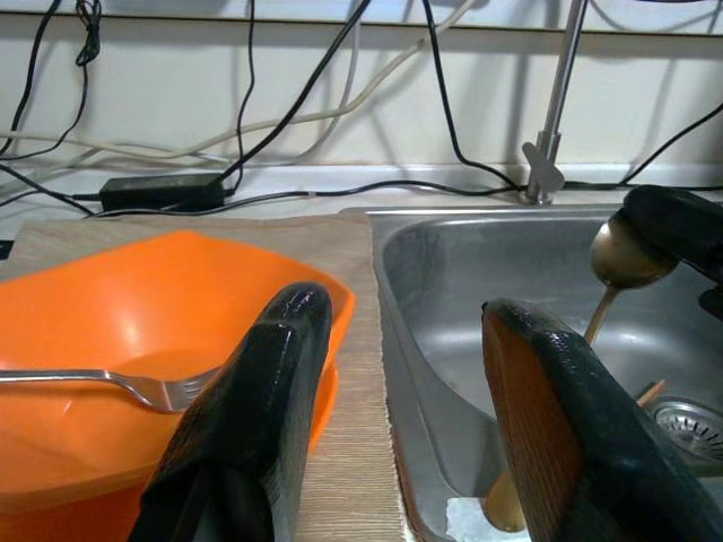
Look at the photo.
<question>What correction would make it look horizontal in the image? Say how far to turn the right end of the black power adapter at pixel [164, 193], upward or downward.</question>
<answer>Turn it upward by 1 deg.</answer>
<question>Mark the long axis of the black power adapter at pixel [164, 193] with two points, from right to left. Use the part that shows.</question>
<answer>[224, 194] and [99, 192]</answer>
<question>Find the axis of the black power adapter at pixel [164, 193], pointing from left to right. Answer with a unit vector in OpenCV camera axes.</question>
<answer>(0.98, -0.02, 0.19)</answer>
